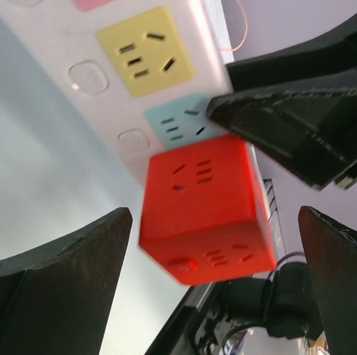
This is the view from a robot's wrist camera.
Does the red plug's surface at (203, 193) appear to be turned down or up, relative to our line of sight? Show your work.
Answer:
Normal (right, down, forward): [-0.37, -0.58, -0.73]
Result: Up.
